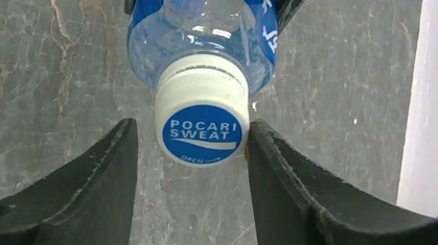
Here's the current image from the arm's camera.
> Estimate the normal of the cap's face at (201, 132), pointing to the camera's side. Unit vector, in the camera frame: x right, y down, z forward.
x=-0.01, y=0.50, z=-0.86
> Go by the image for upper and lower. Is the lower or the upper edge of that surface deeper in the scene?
Lower.
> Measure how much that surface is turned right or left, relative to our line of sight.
3 degrees left.
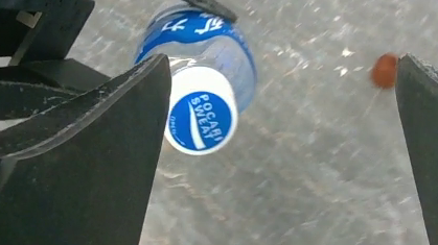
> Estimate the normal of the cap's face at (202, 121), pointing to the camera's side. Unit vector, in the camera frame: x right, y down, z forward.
x=0.07, y=0.32, z=-0.94
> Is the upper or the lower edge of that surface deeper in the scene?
Lower.
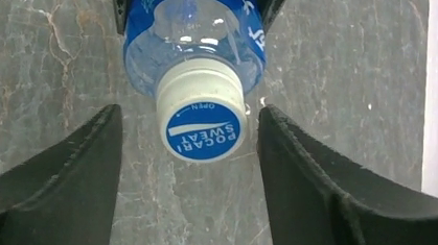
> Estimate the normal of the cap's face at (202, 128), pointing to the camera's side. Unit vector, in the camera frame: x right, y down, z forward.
x=0.12, y=0.56, z=-0.82
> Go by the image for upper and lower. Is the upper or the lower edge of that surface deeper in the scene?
Lower.
